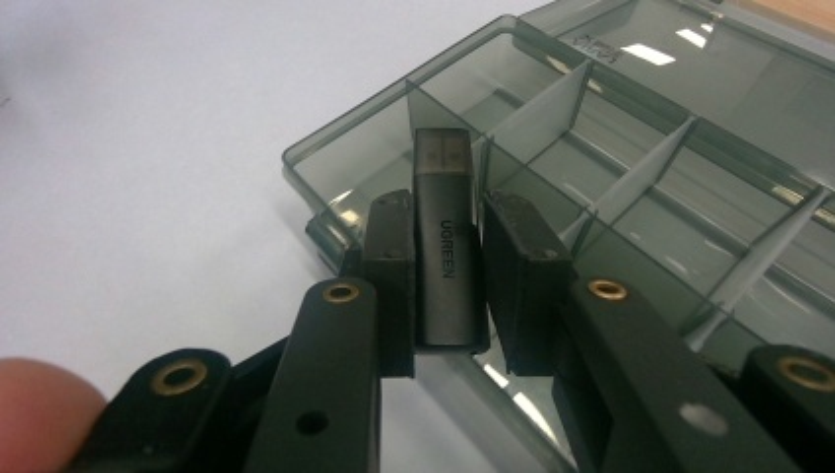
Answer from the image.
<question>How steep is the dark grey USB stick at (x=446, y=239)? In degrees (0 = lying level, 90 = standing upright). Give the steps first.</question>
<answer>Ends: upper (x=439, y=129); lower (x=453, y=351)
Axis, lower to upper (right, down, forward): x=-0.02, y=-0.85, z=0.52
Up: x=-0.07, y=-0.51, z=-0.86
Result: 0 degrees</answer>
